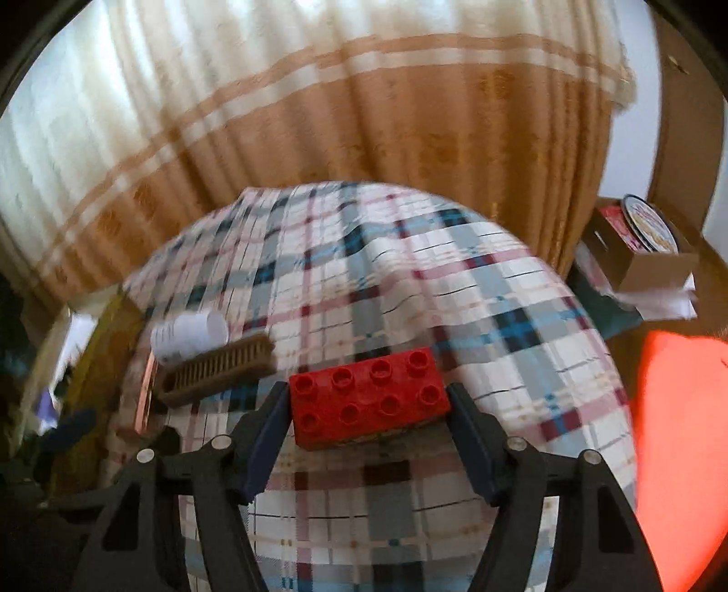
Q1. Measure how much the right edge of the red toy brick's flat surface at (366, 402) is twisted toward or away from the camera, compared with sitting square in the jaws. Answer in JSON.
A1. {"direction": "toward", "degrees": 4}

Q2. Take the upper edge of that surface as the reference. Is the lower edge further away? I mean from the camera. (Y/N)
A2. N

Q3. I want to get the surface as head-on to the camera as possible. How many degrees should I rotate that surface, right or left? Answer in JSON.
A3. {"turn": "right", "degrees": 4}

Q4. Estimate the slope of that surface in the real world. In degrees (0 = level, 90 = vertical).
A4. 14°

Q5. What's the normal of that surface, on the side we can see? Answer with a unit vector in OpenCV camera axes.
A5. (-0.08, -0.61, -0.79)

